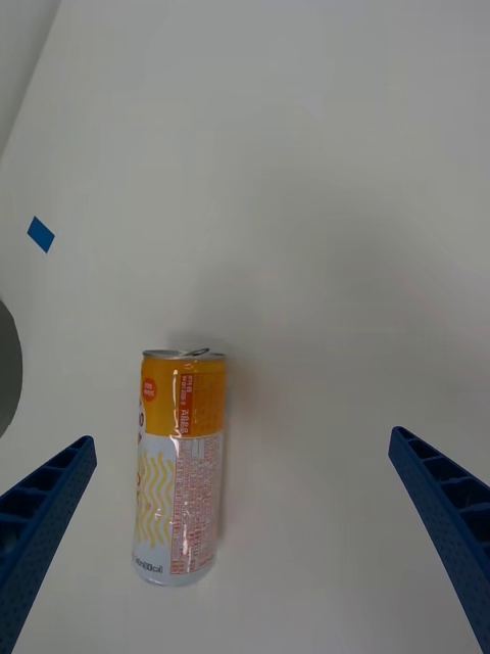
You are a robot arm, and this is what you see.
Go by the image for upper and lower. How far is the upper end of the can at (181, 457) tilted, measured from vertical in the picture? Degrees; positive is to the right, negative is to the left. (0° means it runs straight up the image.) 5
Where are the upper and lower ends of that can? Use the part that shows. (191, 347) and (171, 585)
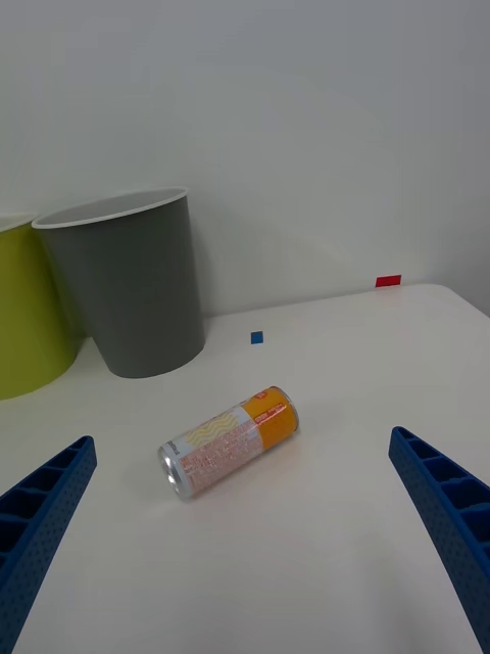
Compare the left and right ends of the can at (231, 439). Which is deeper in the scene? right
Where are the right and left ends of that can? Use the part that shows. (291, 401) and (168, 479)
